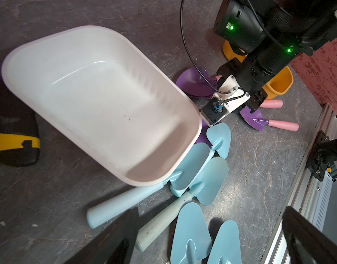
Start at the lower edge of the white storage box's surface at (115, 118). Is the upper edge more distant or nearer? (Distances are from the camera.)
More distant.

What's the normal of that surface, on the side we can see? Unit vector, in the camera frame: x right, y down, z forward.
x=0.21, y=-0.33, z=-0.92

